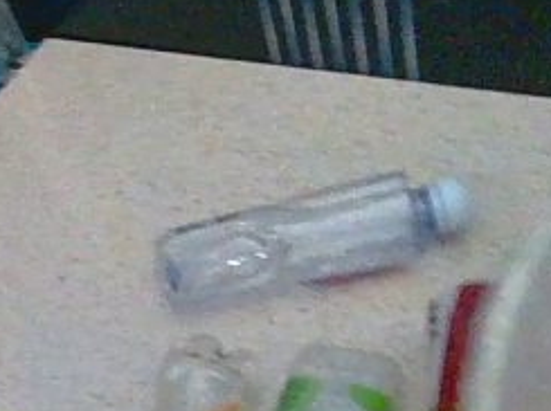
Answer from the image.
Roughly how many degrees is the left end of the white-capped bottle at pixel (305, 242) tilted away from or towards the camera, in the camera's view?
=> Away by 3 degrees
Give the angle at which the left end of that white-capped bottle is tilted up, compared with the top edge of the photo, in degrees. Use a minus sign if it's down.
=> -13
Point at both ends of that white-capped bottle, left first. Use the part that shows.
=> (159, 276) and (469, 203)
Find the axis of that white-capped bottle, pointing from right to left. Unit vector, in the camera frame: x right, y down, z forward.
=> [-0.97, 0.23, 0.07]
